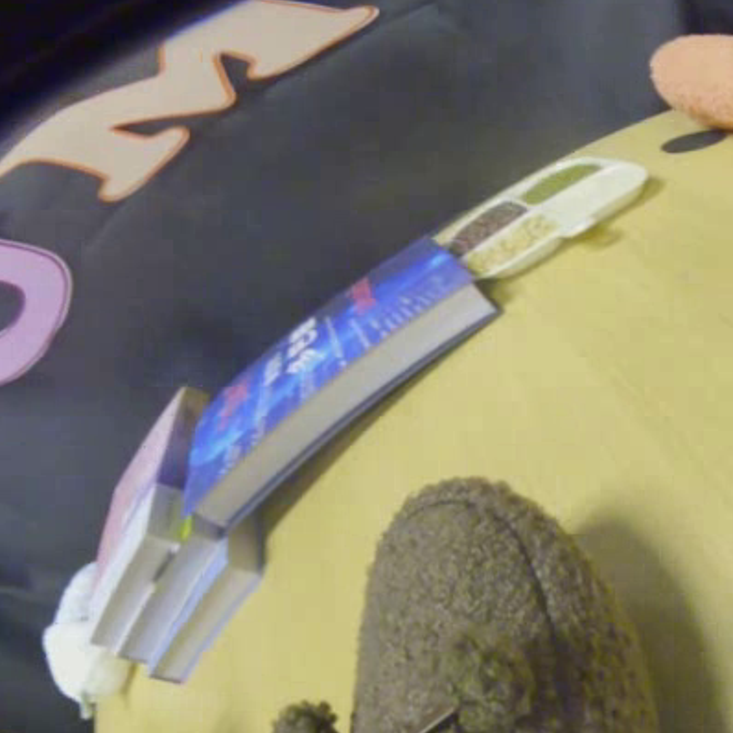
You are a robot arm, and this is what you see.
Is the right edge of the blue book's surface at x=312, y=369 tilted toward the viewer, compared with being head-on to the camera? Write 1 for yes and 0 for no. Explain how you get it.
Normal (right, down, forward): [-0.66, -0.64, -0.39]
Result: 1
